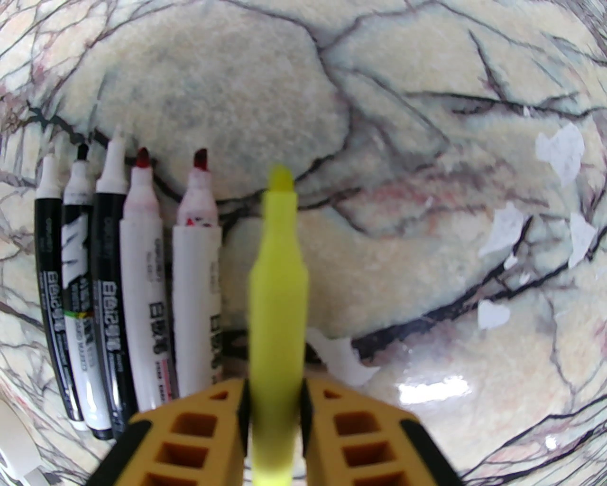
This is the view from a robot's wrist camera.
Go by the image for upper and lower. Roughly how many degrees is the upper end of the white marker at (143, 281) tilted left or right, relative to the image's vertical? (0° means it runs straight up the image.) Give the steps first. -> Ends: upper (146, 148); lower (157, 411)
Result: left by 2°
